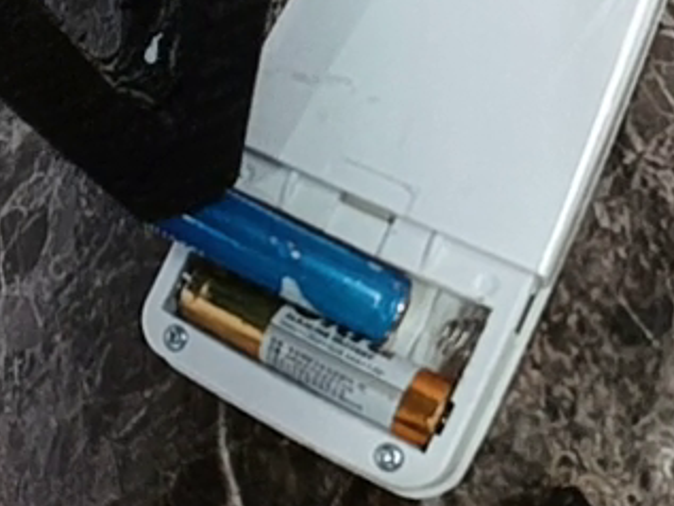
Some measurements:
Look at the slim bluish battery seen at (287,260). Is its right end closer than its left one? Yes.
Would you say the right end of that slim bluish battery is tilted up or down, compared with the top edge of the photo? Down.
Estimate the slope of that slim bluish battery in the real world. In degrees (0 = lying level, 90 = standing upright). 5 degrees.
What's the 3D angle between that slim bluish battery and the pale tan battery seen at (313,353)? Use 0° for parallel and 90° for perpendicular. 6 degrees.
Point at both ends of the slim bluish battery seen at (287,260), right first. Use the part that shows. (402,314) and (173,202)
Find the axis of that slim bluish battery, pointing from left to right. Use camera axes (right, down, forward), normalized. (0.88, 0.41, -0.25)
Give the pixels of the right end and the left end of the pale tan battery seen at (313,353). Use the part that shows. (444,421) and (184,280)
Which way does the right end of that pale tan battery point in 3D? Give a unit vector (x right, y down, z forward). (0.84, 0.41, -0.36)
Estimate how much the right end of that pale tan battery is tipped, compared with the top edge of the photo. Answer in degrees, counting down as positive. 28
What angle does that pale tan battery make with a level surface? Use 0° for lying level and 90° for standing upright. 1 degree.
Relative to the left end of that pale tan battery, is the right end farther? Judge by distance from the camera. No.
